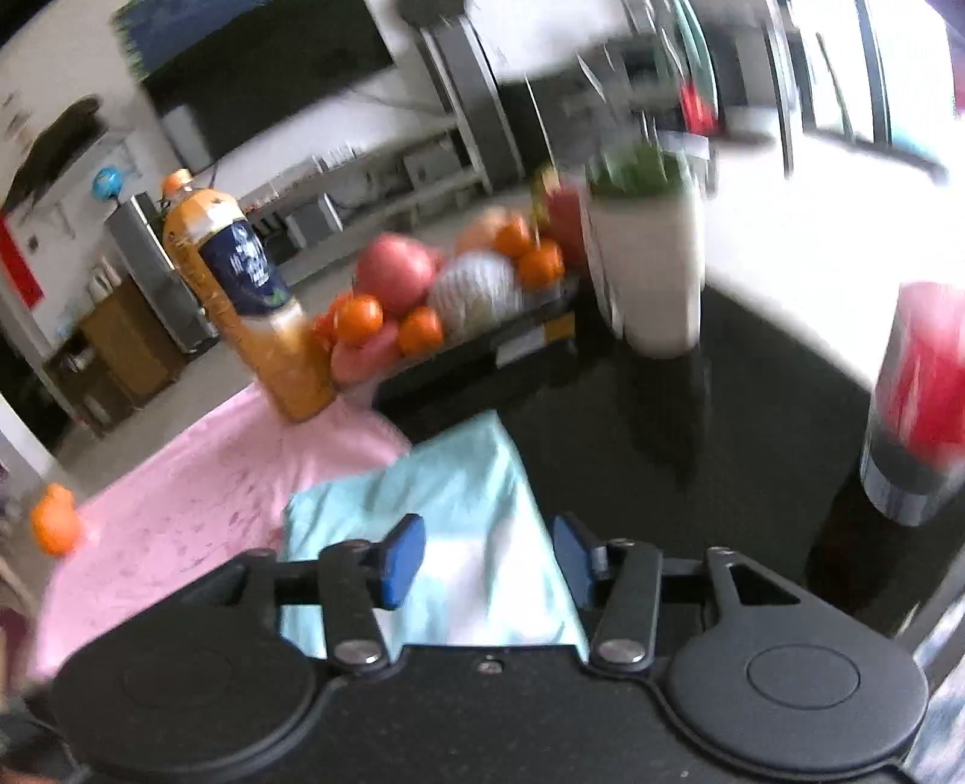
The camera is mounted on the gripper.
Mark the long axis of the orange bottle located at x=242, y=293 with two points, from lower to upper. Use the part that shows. x=321, y=408 and x=172, y=174
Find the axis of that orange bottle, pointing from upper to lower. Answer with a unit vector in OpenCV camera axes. (0.36, 0.74, 0.56)
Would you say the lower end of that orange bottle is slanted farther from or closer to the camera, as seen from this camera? farther
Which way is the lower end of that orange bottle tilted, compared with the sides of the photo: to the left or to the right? right
